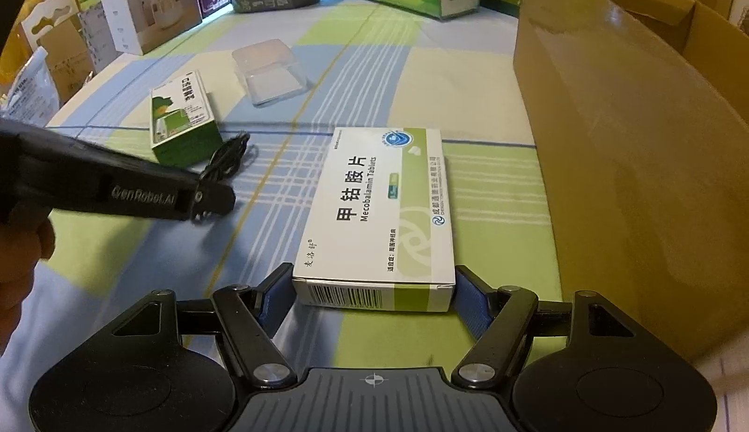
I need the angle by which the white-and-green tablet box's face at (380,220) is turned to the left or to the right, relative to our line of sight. 0°
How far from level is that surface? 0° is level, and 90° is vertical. 1°
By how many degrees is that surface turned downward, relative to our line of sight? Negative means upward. -39
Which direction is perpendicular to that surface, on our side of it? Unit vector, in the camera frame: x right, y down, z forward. [-0.01, -0.64, -0.77]
